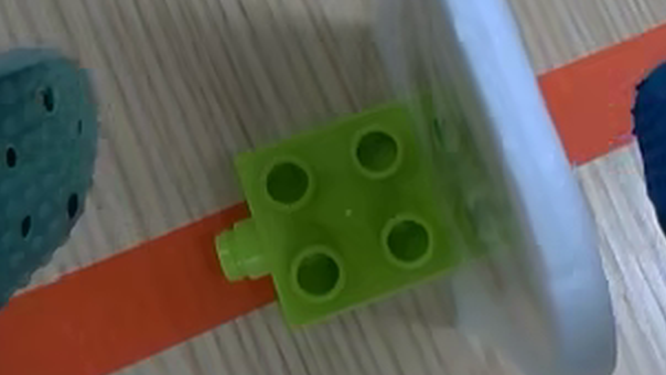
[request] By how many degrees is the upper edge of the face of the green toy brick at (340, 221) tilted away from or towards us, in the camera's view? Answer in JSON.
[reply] {"direction": "none", "degrees": 0}
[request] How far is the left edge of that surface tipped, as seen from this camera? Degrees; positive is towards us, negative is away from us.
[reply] 2
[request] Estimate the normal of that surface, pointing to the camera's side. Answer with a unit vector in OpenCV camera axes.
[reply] x=0.03, y=-0.04, z=-1.00
